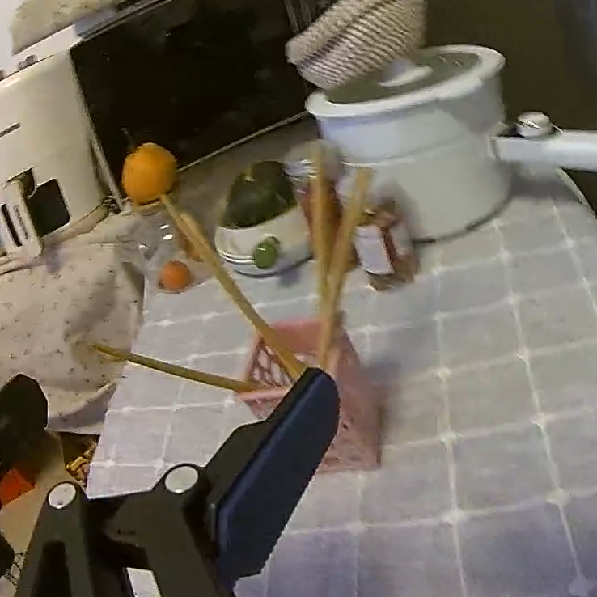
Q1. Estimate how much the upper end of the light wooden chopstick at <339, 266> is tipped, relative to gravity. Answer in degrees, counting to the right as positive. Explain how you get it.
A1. Ends: upper <365, 166>; lower <318, 367>
Axis, lower to upper (right, down, forward): (0.21, -0.94, -0.26)
Up: (-0.38, -0.75, -0.54)
Result: 37

